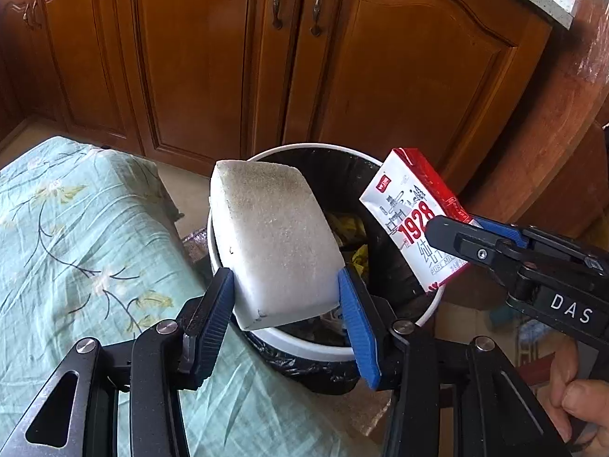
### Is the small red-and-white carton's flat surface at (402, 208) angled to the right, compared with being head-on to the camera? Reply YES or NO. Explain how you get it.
Normal (right, down, forward): (-0.80, 0.31, -0.51)
Result: NO

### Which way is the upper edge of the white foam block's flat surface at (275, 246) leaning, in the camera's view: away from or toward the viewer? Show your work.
Normal (right, down, forward): (0.40, -0.55, -0.74)
Result: Away from the viewer

